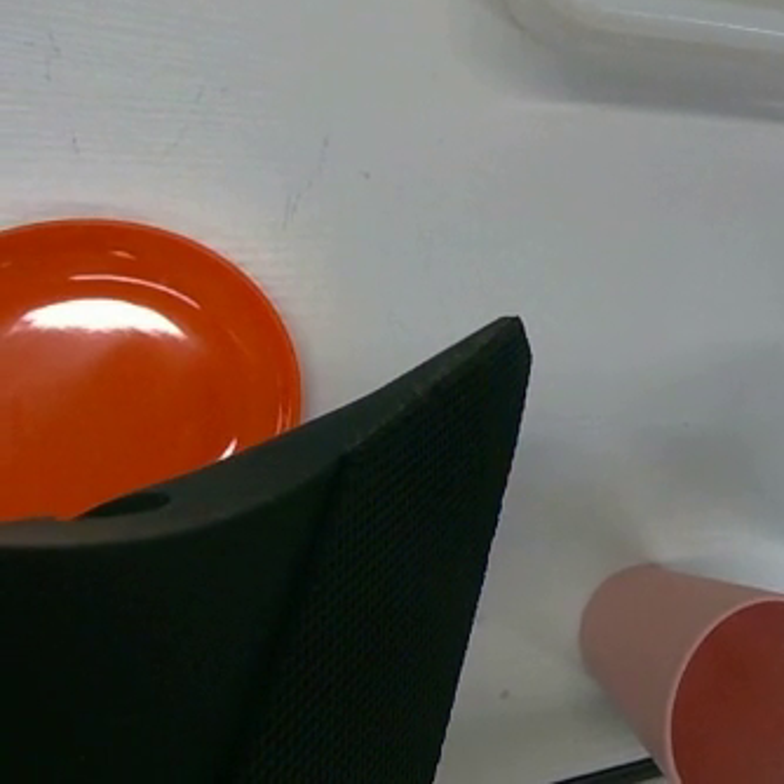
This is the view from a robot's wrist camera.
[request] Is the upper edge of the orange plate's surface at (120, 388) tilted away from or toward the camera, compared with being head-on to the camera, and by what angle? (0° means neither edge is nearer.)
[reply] 2 deg toward the camera.
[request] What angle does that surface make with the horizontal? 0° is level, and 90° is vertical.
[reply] 1 deg.
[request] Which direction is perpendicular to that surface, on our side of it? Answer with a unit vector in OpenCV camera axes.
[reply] (0.14, 0.05, -0.99)
